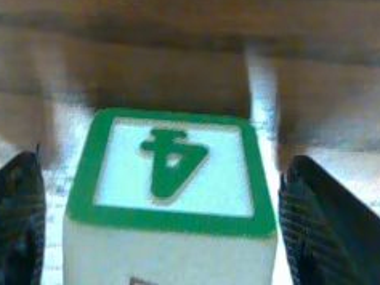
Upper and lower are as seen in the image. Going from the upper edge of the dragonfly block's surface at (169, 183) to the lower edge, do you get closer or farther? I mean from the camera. Closer
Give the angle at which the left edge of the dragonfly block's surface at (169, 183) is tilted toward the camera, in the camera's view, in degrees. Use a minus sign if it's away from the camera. 2
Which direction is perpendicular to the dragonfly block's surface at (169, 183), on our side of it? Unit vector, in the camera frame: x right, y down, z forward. (0.05, -0.77, -0.64)
